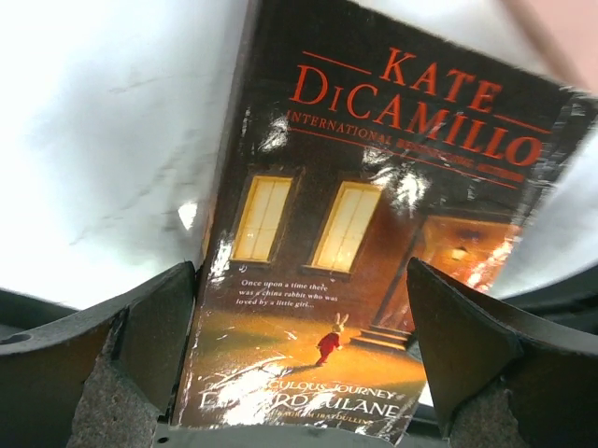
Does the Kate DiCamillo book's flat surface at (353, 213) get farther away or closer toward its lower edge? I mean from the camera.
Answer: farther away
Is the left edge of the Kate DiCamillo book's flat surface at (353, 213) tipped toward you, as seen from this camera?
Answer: yes
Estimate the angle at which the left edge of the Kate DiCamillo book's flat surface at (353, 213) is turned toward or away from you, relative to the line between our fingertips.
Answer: toward by 10 degrees
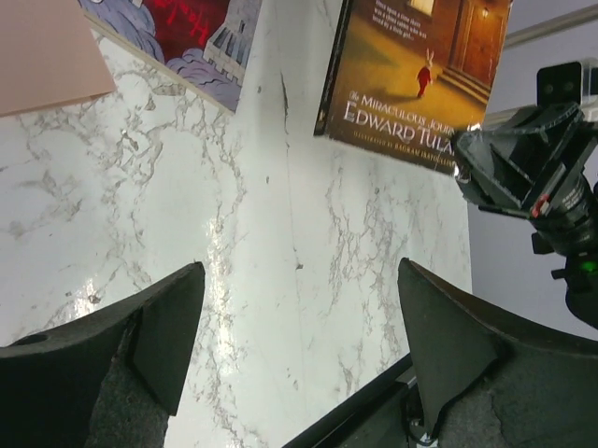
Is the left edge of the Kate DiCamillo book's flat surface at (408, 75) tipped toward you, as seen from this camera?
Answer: yes
